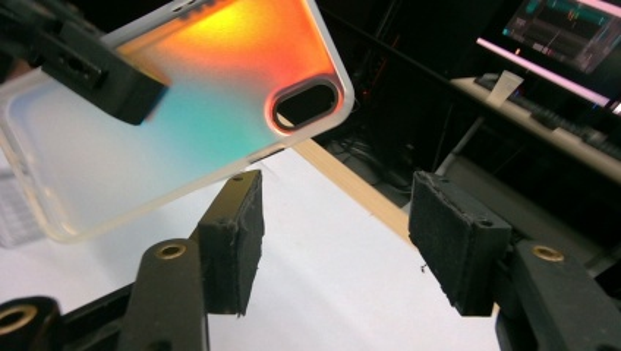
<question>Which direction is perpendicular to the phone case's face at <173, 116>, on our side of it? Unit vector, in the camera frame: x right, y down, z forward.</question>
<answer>[-0.08, 0.09, -0.99]</answer>
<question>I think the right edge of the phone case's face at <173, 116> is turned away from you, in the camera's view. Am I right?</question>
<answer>Nope</answer>
